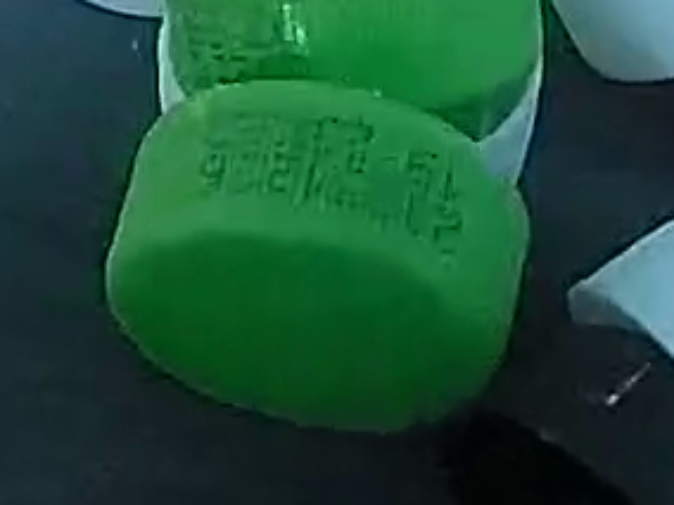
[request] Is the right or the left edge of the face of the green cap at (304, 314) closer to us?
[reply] The right edge.
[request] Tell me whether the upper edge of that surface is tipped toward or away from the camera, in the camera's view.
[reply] Toward the camera.
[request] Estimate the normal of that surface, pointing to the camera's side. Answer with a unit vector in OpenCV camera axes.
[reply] (-0.18, 0.71, -0.68)
